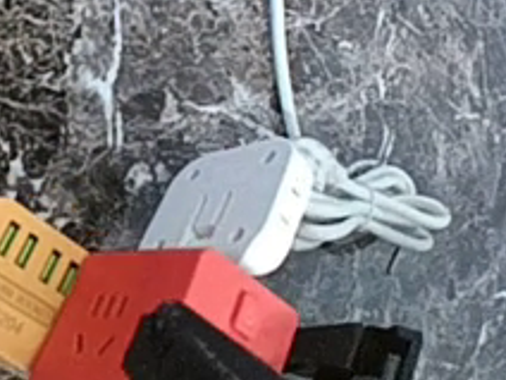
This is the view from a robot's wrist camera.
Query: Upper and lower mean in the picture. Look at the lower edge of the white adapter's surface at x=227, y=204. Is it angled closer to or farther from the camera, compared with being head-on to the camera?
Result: Closer
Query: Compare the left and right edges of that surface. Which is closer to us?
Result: Right
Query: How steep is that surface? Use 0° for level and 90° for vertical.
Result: 87°
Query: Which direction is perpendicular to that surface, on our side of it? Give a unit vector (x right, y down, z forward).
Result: [-0.57, -0.56, -0.60]
